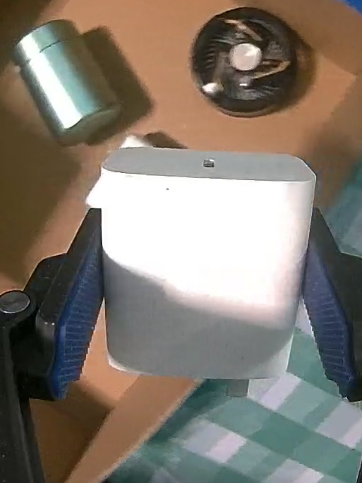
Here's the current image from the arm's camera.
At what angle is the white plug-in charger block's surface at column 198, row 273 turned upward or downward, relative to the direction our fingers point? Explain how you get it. Normal (right, down, forward): (-0.13, 0.38, -0.92)
Fingers: (0.04, -0.53, 0.85)
Result: 10 degrees up.
